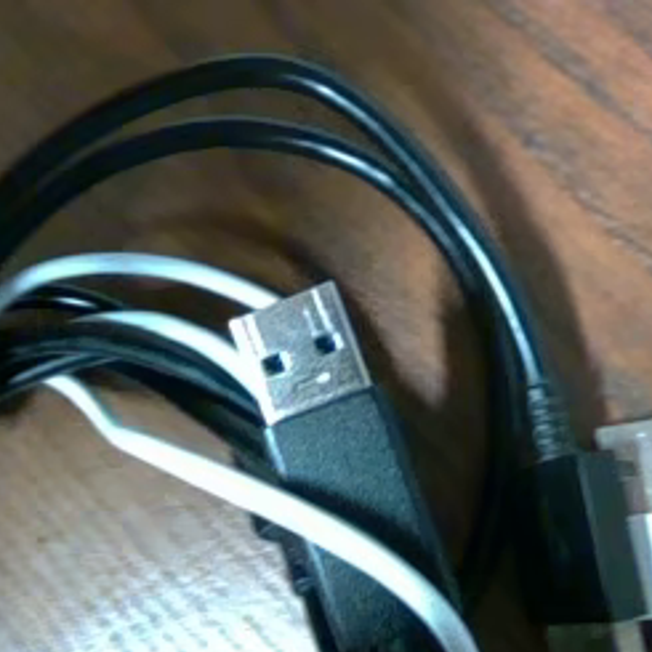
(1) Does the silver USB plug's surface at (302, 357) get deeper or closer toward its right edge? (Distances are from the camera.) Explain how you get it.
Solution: Normal (right, down, forward): (-0.16, -0.25, -0.96)
Result: Closer
